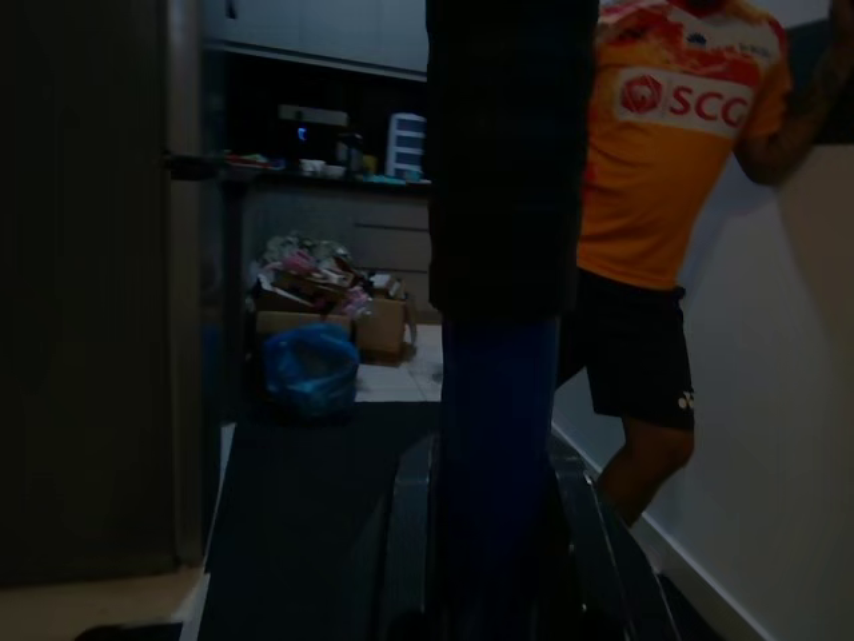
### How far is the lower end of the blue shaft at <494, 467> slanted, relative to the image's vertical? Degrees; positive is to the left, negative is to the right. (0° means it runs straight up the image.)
3

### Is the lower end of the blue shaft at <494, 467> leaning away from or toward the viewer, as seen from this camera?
away

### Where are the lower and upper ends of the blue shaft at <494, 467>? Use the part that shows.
<485, 639> and <501, 317>

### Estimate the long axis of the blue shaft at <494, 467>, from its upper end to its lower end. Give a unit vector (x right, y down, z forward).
[-0.01, 0.96, 0.29]

